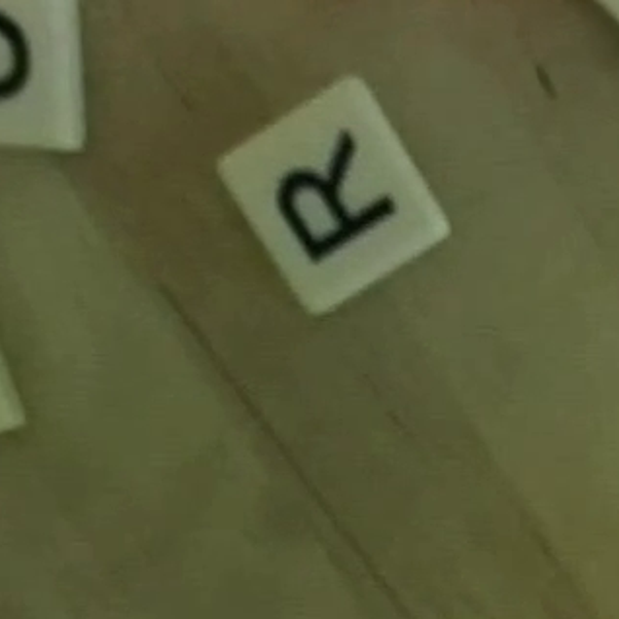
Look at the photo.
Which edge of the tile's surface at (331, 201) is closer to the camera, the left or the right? The right edge.
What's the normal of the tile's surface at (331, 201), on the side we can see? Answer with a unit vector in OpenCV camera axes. x=-0.29, y=-0.01, z=-0.96
